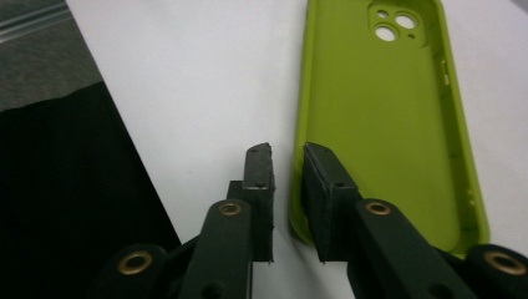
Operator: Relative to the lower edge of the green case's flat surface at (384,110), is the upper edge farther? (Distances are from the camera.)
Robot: yes
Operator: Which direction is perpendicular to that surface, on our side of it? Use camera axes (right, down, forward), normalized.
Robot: (0.06, -0.39, -0.92)
